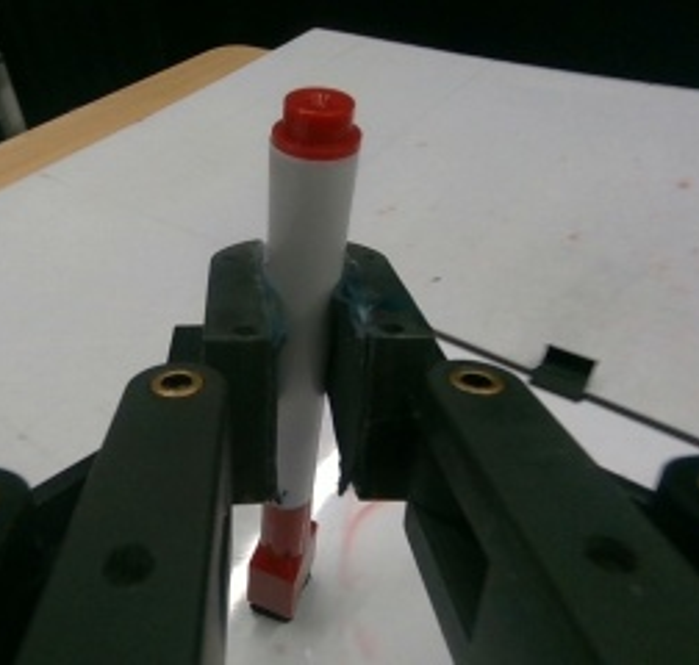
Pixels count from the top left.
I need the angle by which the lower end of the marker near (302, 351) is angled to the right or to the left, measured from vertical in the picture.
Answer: 4° left.
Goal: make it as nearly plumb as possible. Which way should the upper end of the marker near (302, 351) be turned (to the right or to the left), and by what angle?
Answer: Turn it 5° left.
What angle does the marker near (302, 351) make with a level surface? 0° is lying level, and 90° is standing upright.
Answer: 76°.
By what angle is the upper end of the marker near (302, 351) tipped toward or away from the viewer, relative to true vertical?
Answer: 13° away.
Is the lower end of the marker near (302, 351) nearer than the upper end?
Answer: Nope.
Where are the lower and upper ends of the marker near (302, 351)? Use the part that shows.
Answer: (284, 618) and (319, 89)
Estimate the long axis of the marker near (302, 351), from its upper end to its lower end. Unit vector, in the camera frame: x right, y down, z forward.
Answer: (-0.09, 0.87, 0.49)
